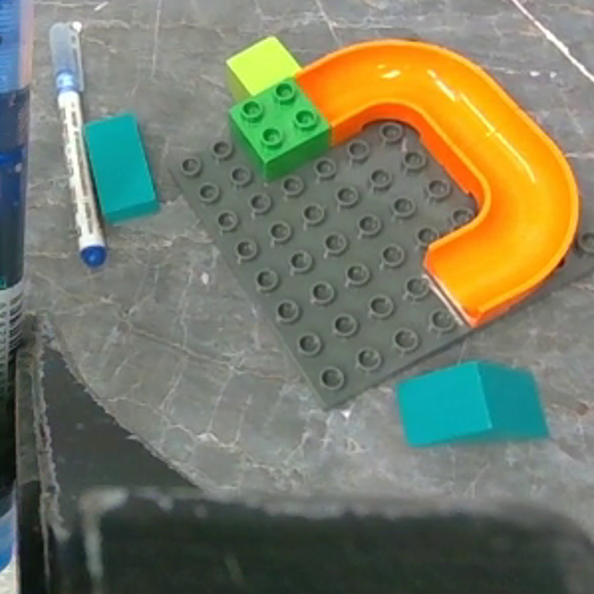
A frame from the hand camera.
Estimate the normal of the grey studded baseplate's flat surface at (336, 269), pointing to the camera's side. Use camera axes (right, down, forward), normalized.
[0.01, -0.35, -0.94]
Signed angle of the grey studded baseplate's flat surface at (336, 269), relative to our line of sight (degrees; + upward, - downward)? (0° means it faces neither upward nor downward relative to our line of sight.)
22
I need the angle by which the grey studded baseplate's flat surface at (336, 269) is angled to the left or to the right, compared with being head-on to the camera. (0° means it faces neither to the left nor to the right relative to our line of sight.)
3 degrees to the right
